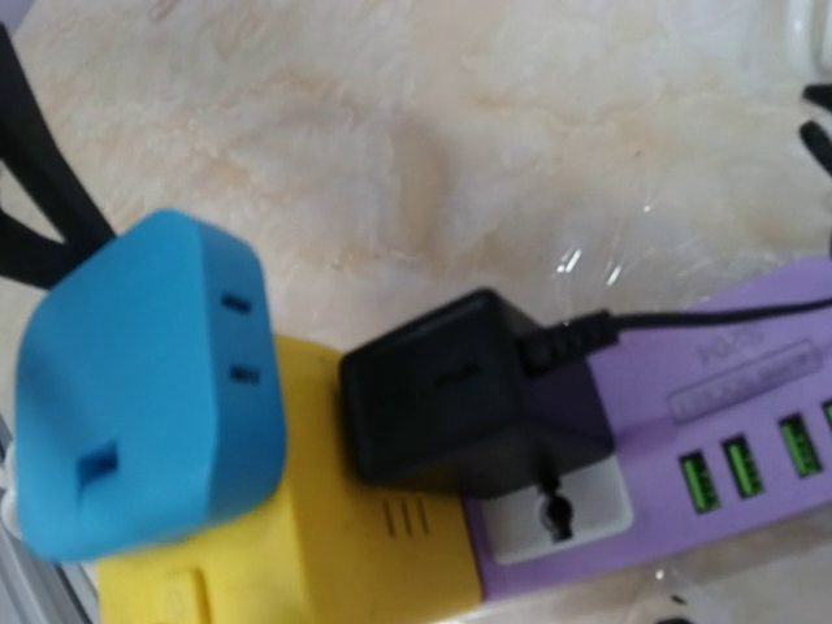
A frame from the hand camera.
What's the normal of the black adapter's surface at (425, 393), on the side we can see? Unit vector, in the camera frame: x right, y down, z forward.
x=-0.53, y=-0.24, z=-0.82
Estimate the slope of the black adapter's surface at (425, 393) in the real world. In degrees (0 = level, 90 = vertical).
3 degrees
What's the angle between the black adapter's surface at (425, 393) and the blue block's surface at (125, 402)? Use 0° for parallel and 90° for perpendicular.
2 degrees
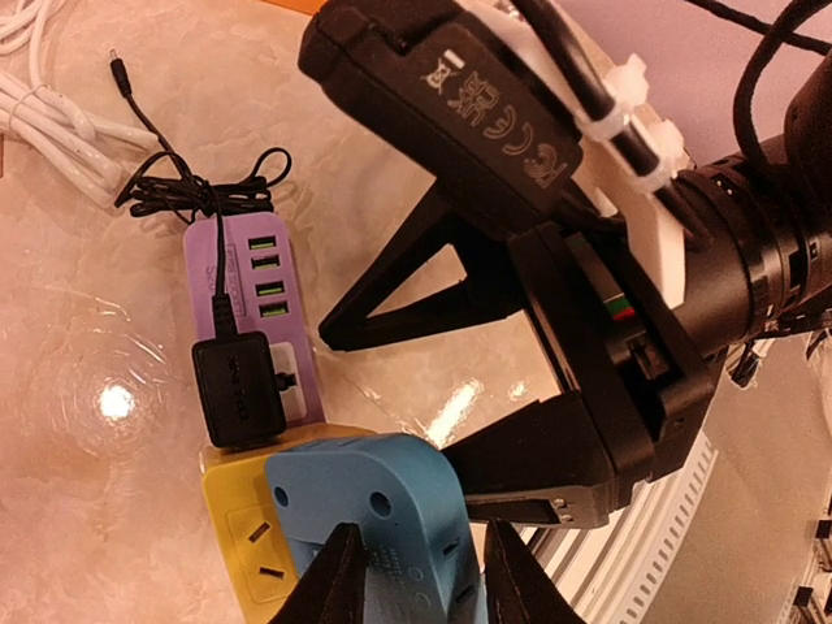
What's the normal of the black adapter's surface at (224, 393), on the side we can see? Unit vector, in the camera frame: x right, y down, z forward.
x=0.44, y=-0.16, z=-0.89
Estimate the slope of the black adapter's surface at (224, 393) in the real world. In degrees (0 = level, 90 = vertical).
3 degrees
